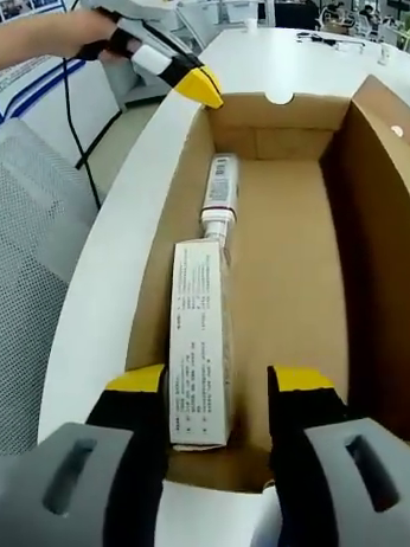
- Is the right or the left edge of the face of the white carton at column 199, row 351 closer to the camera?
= the right edge
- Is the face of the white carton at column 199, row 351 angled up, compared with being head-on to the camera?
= yep
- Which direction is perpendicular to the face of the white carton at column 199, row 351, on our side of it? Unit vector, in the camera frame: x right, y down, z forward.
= (-0.14, -0.45, -0.88)
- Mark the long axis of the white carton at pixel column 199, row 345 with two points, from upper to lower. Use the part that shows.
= column 201, row 239 and column 200, row 449
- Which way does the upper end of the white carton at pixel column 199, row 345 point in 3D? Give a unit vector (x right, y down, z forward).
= (0.01, -0.89, 0.45)
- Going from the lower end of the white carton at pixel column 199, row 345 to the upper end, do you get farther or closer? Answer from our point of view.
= farther
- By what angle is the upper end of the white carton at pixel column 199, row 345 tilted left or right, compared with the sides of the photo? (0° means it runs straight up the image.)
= 0°
